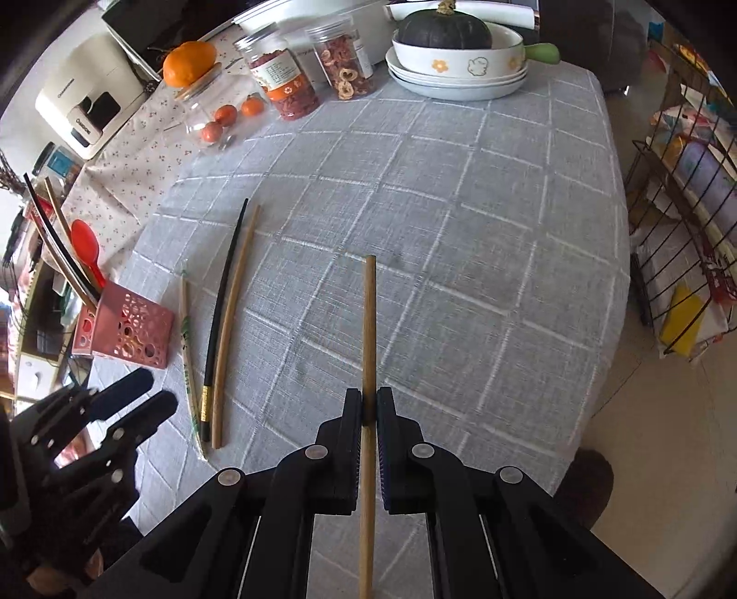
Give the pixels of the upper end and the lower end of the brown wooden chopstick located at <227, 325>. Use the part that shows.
<258, 204> and <214, 449>

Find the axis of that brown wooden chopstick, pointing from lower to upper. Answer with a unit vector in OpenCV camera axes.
[0.07, -0.94, 0.33]

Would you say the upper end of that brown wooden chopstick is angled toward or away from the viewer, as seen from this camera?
Away

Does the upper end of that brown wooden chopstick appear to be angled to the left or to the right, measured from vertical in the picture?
Right

